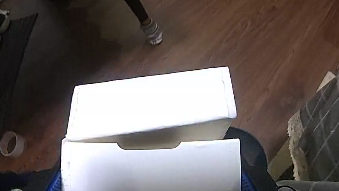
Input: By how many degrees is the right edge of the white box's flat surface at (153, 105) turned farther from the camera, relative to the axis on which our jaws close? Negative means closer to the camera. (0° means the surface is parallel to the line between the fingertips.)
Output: -8
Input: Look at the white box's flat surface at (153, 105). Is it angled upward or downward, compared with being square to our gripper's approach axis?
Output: Up
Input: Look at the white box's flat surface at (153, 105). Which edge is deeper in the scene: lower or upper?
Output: The upper edge
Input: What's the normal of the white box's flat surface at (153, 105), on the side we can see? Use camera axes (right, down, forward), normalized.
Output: [-0.06, -0.41, -0.91]
